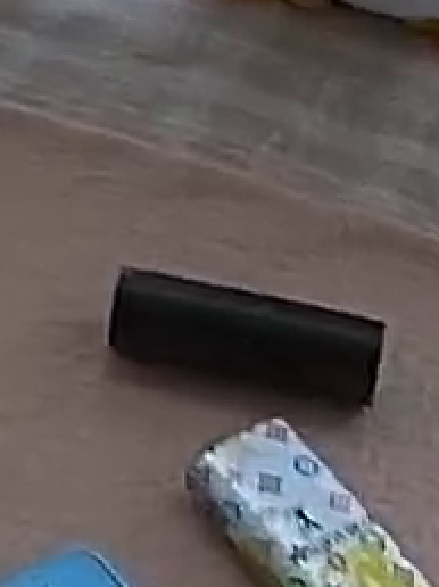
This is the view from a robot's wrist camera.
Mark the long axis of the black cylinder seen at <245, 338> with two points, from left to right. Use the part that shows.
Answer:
<107, 309> and <381, 369>
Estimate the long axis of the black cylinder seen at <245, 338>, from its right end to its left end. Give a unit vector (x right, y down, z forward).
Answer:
(-0.98, -0.19, 0.07)
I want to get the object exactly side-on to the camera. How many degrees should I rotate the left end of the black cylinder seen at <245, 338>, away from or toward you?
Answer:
turn it 3° toward me
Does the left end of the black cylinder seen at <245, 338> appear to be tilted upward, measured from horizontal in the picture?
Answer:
yes
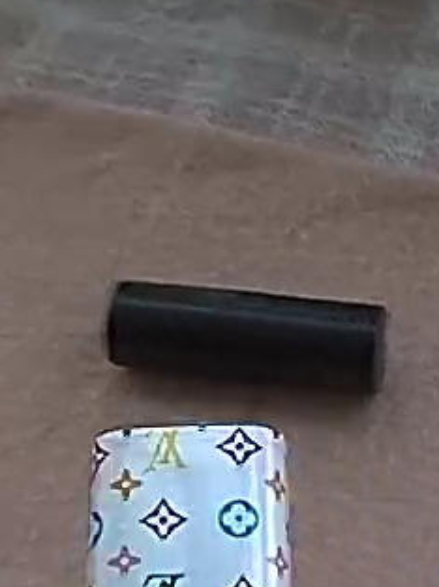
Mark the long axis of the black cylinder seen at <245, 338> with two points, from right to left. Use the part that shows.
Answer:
<384, 356> and <106, 320>
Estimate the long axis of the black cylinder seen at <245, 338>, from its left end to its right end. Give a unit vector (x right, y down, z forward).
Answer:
(0.97, 0.12, -0.22)
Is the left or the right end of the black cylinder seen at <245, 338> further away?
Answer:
left
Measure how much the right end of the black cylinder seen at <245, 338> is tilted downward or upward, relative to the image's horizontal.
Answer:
7° down
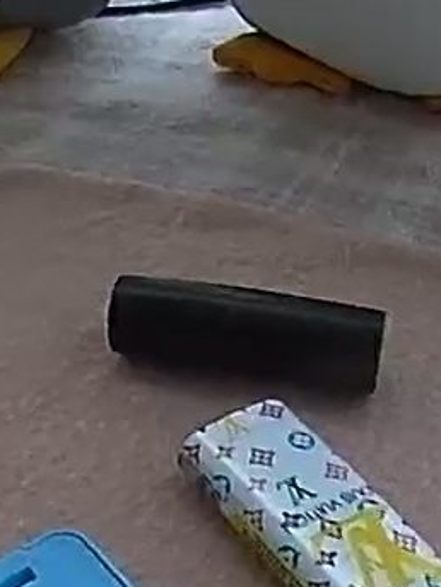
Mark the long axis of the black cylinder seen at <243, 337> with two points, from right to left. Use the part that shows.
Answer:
<381, 362> and <105, 318>
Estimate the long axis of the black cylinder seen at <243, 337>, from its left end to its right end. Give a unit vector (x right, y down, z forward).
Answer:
(0.98, 0.13, -0.18)
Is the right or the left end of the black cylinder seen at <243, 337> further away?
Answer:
left
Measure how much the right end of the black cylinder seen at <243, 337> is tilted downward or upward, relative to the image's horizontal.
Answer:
9° down
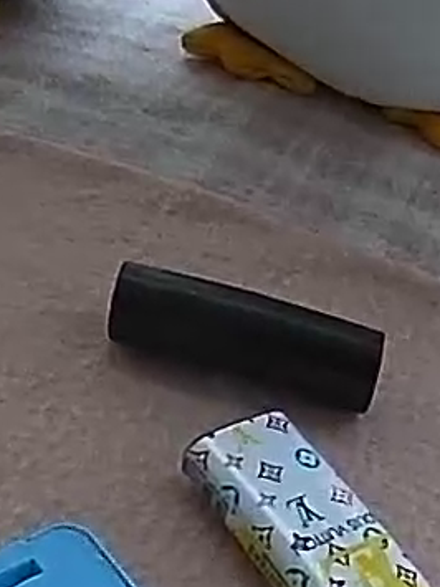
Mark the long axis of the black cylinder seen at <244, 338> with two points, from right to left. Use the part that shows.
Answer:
<377, 387> and <109, 295>
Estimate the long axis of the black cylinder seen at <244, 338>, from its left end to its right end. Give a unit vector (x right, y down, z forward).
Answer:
(0.96, 0.29, -0.06)
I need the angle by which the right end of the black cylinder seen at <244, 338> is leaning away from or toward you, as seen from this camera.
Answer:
2° toward
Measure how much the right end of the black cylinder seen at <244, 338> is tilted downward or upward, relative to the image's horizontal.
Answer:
19° down
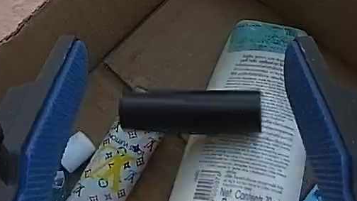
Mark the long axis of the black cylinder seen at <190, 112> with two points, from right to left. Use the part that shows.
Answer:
<262, 111> and <118, 110>
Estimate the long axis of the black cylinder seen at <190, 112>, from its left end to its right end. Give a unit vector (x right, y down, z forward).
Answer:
(1.00, 0.01, -0.09)
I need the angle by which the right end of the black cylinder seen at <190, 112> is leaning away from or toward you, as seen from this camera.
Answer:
3° toward
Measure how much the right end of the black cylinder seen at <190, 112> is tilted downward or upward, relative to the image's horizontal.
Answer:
0°
